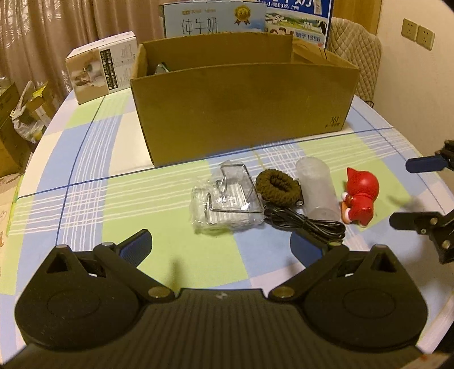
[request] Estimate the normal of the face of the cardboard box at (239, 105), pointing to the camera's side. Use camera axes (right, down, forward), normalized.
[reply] (0.30, 0.75, -0.59)
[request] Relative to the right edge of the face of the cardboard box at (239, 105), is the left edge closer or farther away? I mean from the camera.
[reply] Closer.
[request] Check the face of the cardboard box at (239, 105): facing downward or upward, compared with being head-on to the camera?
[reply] Down.
